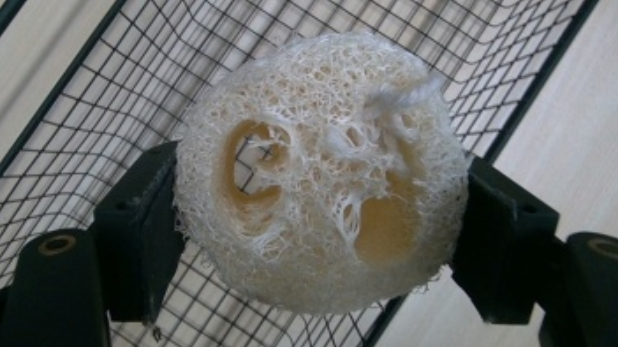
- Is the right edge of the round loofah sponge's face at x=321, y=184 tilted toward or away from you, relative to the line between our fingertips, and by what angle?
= toward by 5 deg
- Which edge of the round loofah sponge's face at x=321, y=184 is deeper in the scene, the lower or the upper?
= lower
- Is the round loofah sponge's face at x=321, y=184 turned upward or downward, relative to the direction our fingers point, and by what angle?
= up by 8 deg
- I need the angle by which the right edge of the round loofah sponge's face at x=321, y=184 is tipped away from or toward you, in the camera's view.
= away by 2 deg
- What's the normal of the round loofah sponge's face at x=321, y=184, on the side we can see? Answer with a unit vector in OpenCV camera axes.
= (0.01, 0.25, -0.97)
